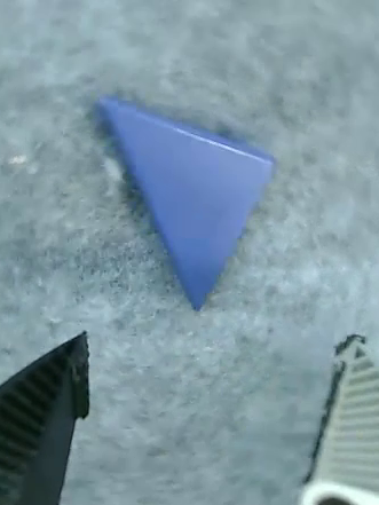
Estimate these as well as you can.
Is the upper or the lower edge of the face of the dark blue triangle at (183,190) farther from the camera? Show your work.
Normal (right, down, forward): (0.11, 0.34, -0.93)
Result: Lower.
